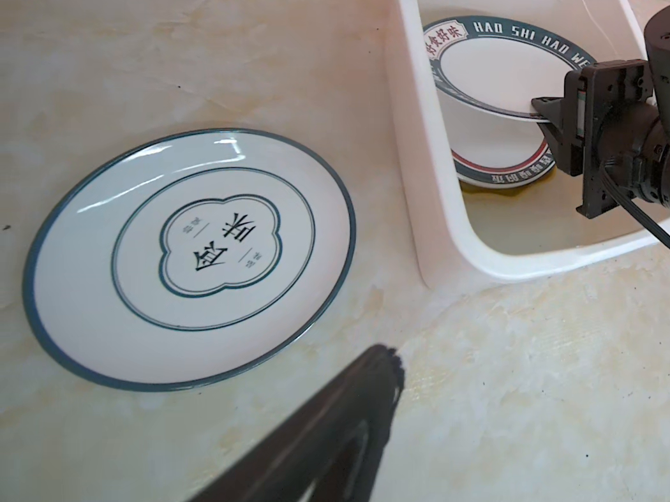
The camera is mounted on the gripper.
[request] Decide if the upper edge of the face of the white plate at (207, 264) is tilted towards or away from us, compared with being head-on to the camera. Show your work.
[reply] Normal (right, down, forward): (0.05, -0.27, -0.96)
Result: Away from us
